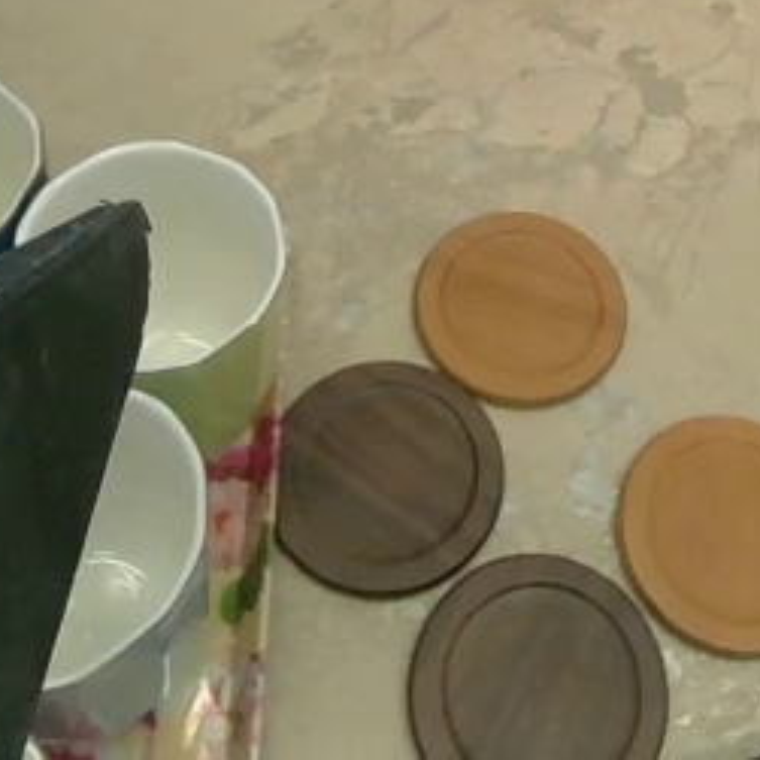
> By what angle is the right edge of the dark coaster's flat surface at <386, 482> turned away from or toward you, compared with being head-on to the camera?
Away from me by 1°.
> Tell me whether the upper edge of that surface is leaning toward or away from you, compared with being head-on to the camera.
Away from me.
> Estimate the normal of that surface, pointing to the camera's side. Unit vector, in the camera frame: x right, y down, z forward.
(0.01, -0.43, -0.90)
